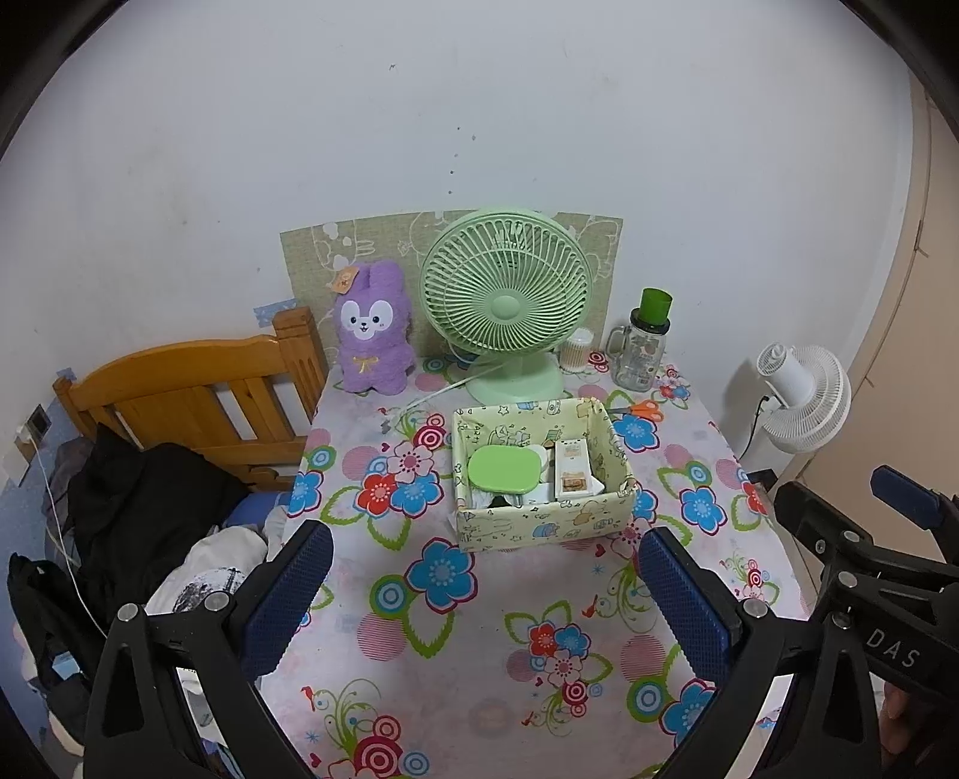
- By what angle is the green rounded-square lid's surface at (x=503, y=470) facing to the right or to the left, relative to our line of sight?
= 0°
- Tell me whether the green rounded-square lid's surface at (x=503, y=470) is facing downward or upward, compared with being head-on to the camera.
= Up
